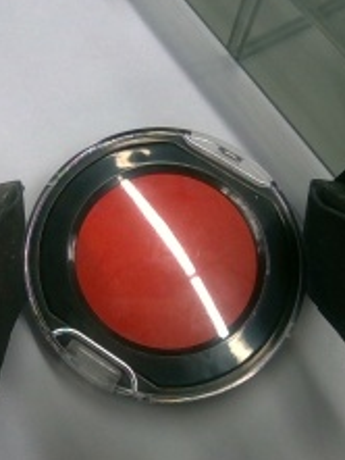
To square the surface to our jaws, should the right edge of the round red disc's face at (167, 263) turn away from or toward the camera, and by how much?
Turn it 1° toward the camera
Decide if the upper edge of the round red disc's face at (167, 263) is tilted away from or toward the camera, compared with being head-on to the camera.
Away
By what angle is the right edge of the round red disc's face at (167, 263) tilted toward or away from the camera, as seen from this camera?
6° away
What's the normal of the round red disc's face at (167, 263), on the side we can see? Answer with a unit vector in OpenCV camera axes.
x=0.12, y=-0.28, z=-0.95
